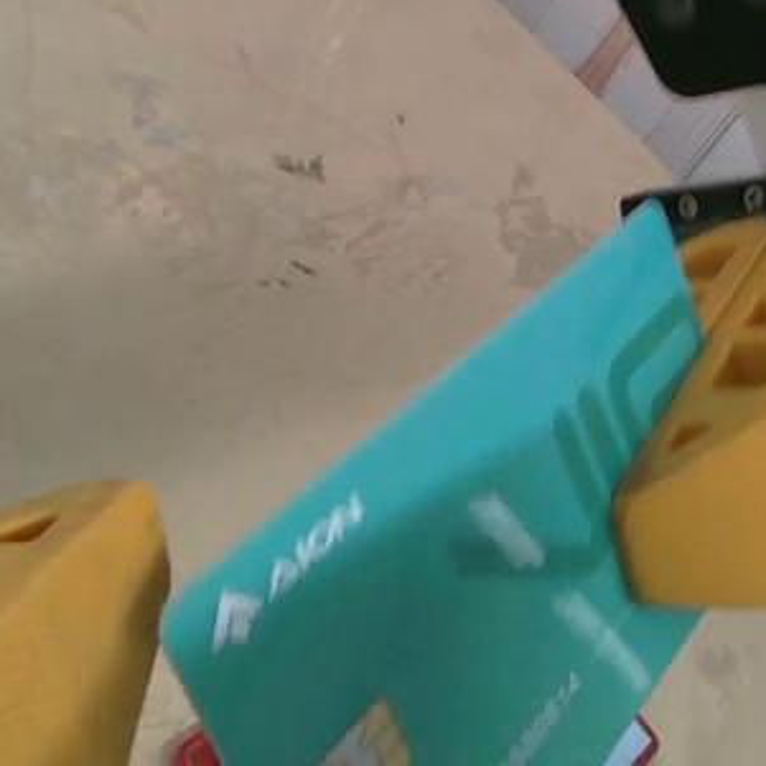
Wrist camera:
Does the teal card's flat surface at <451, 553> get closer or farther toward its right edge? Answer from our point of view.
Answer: farther
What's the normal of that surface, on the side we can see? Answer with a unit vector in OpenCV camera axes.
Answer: x=0.63, y=0.04, z=-0.77
